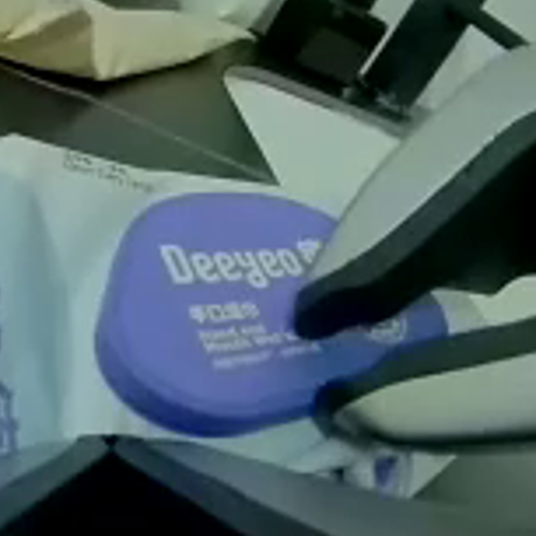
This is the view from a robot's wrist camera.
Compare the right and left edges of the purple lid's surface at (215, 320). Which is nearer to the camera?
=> left
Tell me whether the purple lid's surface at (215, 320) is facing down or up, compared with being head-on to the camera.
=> up
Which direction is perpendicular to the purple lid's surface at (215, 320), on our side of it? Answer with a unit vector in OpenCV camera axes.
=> [0.45, -0.66, -0.61]
